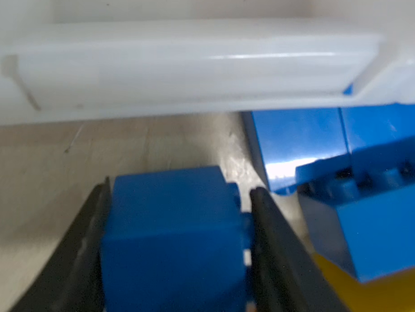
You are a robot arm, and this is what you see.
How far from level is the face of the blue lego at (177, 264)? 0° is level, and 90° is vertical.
5°.

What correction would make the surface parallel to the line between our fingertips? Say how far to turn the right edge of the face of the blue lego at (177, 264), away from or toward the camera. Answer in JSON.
{"turn": "toward", "degrees": 2}

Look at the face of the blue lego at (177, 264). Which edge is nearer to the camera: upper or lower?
Upper.

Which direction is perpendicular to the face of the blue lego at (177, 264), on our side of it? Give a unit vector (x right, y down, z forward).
[0.11, 0.32, -0.94]

